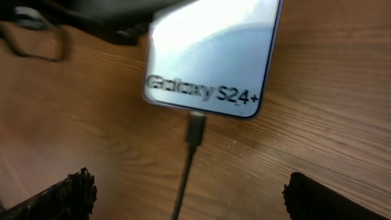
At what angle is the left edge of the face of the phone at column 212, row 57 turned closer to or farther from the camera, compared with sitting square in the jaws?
8° farther
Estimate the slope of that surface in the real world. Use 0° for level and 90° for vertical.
27°
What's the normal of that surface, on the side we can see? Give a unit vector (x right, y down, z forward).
(-0.14, 0.09, -0.99)
